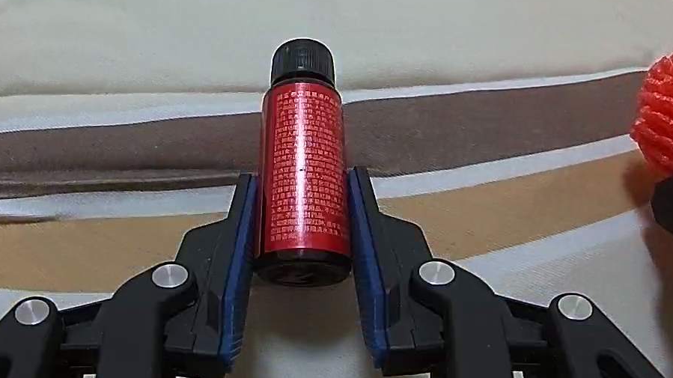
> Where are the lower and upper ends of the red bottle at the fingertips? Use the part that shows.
<304, 287> and <306, 38>
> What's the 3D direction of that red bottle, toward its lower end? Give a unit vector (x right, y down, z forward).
[0.03, 0.88, -0.47]
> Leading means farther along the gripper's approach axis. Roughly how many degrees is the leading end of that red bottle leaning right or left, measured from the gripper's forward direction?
Right by 1 degree
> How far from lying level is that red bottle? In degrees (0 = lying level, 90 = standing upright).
1 degree
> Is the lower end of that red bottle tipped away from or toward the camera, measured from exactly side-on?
Toward
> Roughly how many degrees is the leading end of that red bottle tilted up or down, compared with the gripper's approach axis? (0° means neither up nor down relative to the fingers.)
Up by 32 degrees
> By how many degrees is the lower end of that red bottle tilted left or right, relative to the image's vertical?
0 degrees
